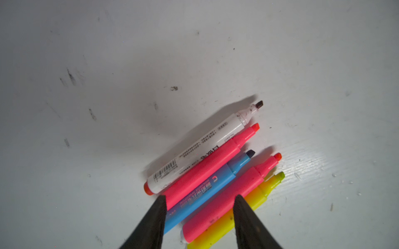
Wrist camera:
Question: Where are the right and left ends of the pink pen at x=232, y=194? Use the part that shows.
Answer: x=280, y=154 and x=180, y=237

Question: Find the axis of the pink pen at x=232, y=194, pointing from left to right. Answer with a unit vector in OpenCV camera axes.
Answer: x=0.74, y=-0.66, z=-0.13

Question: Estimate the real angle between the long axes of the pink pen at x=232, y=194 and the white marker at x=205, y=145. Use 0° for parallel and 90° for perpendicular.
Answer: 5°.

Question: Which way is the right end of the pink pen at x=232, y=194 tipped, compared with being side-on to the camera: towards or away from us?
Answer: Towards us.

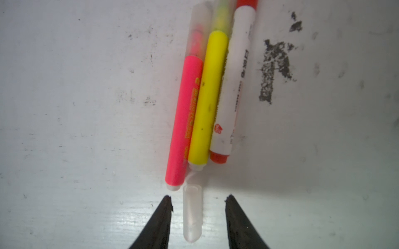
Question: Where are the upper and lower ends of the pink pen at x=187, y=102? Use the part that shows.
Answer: x=204, y=1 and x=172, y=190

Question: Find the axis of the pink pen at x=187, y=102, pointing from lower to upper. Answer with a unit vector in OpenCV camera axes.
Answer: x=0.18, y=-0.98, z=-0.02

